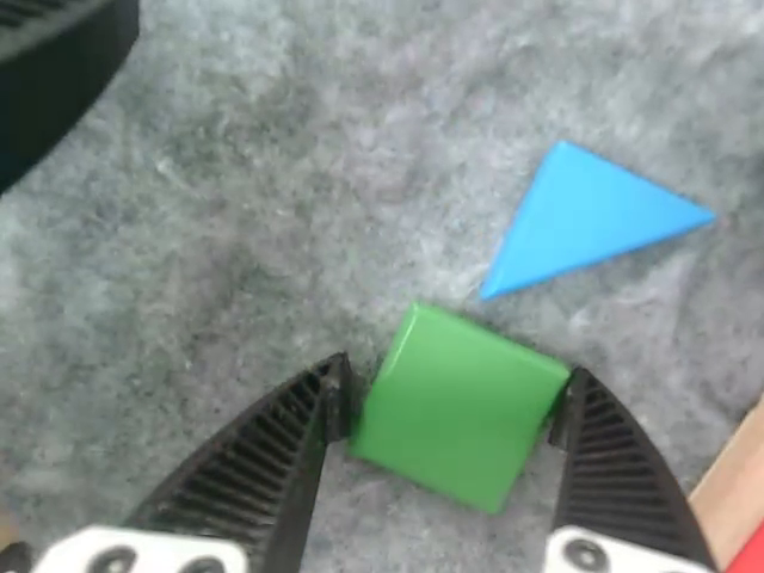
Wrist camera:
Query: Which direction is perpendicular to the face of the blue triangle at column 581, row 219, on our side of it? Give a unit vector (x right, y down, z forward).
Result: [-0.08, 0.16, -0.98]
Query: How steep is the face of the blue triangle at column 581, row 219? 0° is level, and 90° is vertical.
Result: 2 degrees
